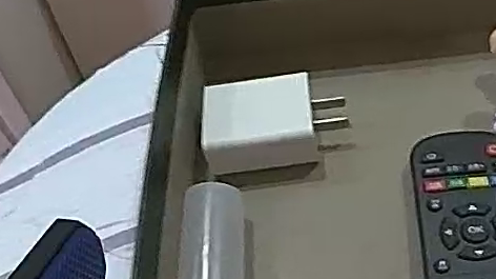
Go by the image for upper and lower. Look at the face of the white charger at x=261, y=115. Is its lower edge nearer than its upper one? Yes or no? Yes
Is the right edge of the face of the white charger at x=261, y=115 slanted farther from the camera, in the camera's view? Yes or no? No
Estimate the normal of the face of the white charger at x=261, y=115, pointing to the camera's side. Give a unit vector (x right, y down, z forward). [-0.19, -0.58, -0.79]
